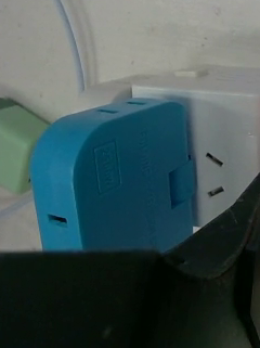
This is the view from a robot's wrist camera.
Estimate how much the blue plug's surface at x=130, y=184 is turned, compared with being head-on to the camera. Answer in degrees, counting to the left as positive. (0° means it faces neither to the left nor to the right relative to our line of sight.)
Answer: -48
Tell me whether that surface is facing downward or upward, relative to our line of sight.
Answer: Downward.
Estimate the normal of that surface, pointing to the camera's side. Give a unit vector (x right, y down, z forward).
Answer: (0.74, 0.12, -0.67)
